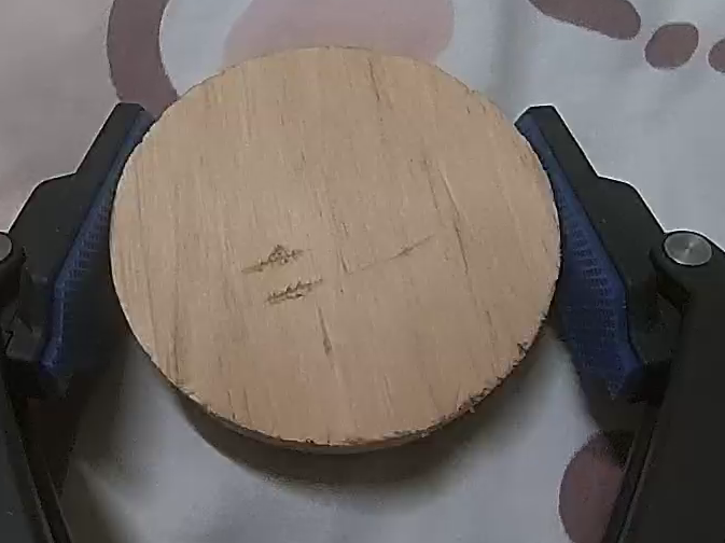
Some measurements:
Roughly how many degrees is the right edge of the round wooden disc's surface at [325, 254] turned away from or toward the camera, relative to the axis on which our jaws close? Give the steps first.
Normal (right, down, forward): [-0.01, -0.36, -0.93]
Line between the fingertips: [1.00, -0.01, 0.04]
Result: toward by 2°
